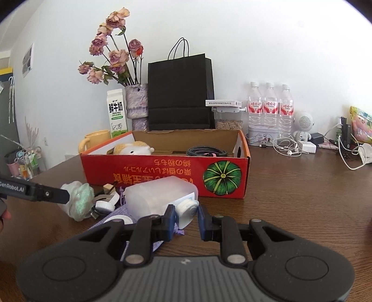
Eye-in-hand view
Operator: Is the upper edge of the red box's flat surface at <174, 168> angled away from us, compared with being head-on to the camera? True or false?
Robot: false
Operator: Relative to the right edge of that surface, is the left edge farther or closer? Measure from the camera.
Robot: farther
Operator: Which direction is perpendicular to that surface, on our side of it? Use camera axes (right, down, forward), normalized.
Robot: [-0.23, 0.34, -0.91]
